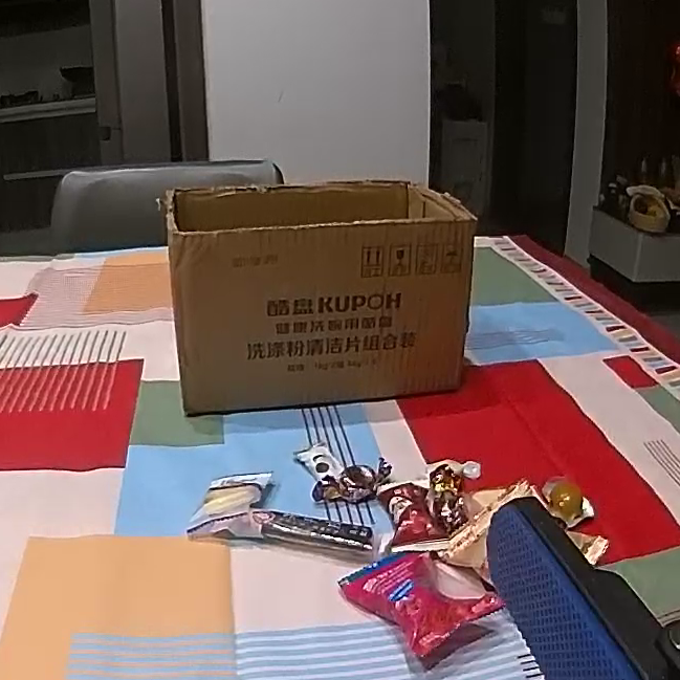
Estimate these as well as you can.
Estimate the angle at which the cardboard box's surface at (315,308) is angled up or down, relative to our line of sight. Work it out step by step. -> Normal (right, down, forward): x=0.23, y=0.45, z=-0.86
Result: 25 degrees down
